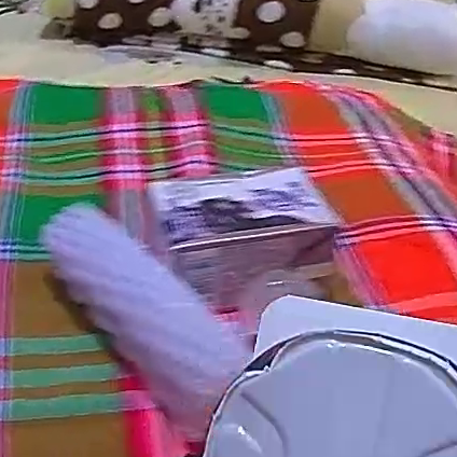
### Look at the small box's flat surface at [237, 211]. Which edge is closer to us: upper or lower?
Lower

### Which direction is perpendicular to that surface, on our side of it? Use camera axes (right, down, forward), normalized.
x=0.06, y=-0.84, z=-0.55

